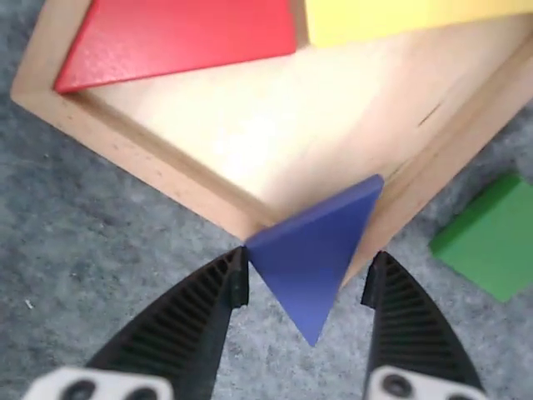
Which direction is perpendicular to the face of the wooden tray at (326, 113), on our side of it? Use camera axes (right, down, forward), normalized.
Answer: x=-0.05, y=0.41, z=-0.91
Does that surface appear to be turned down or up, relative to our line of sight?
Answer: Down.
